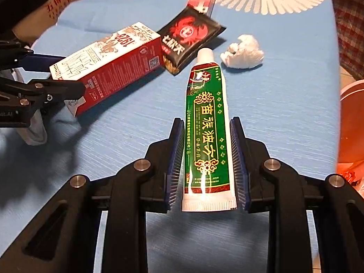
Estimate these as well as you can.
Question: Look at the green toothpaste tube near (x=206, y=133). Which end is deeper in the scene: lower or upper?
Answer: Upper

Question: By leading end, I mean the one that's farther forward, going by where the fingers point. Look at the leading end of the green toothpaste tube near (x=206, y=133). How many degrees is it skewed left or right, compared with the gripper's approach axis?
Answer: 0°

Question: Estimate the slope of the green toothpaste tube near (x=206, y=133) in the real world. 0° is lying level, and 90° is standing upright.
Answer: 0°

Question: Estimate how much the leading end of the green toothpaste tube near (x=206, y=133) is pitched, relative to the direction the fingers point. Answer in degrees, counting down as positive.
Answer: -32

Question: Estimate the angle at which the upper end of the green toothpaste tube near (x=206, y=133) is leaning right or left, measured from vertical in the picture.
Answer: 0°

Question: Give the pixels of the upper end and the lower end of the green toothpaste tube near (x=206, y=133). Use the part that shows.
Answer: (x=206, y=54) and (x=207, y=211)

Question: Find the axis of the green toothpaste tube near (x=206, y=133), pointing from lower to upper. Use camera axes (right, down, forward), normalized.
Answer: (0.06, -0.89, 0.44)

